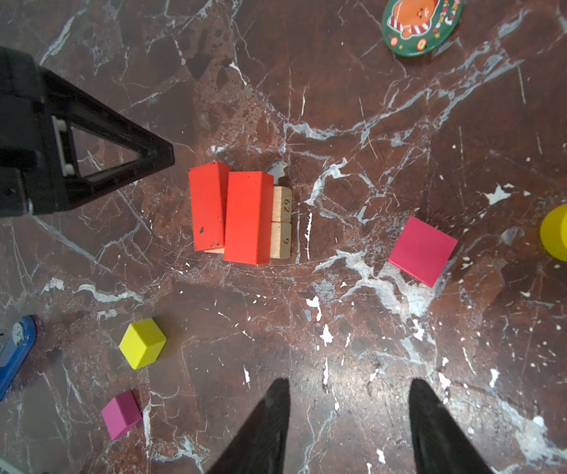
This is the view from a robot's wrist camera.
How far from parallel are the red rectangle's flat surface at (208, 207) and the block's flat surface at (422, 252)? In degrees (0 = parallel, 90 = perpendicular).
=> 1°
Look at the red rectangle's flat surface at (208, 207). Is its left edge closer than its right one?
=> no
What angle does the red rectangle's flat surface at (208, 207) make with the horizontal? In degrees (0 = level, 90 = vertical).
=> 1°
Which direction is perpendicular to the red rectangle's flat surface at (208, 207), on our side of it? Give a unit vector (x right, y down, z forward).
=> x=-0.56, y=-0.02, z=-0.83
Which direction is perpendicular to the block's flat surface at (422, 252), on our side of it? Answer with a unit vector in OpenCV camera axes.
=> x=-0.57, y=-0.01, z=-0.82
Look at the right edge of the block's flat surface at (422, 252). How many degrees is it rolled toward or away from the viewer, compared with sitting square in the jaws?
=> 22° toward the viewer
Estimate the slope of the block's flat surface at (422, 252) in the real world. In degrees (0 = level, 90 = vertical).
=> 1°
